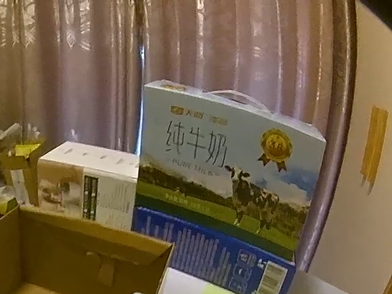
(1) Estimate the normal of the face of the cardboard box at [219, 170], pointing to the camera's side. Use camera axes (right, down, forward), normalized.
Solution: [-0.16, 0.19, -0.97]
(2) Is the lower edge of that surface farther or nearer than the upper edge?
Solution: Farther
